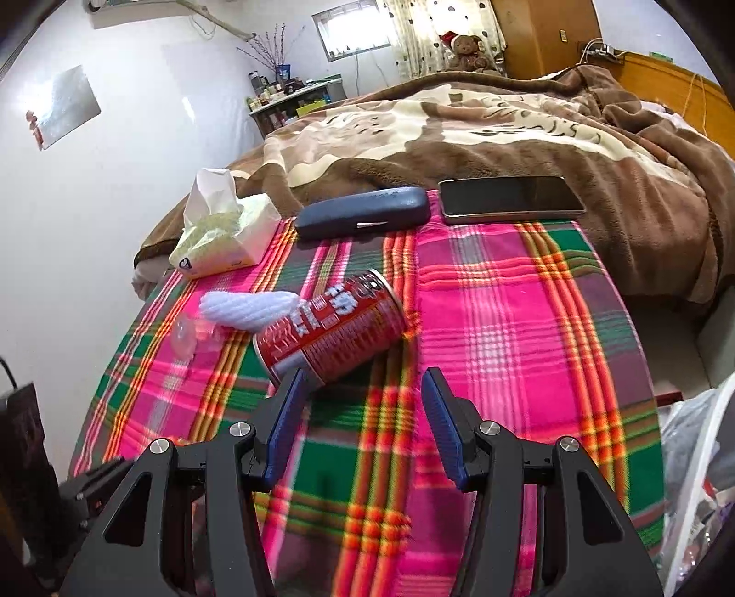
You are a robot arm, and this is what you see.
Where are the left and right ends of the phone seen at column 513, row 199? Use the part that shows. column 440, row 204 and column 584, row 197
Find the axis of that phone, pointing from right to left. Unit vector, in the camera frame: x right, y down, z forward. (-0.96, 0.09, 0.26)
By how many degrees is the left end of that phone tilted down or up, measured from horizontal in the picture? Down by 3 degrees.
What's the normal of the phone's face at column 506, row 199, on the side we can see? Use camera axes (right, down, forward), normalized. (-0.27, -0.60, -0.76)
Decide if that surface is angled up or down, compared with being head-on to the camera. Up.
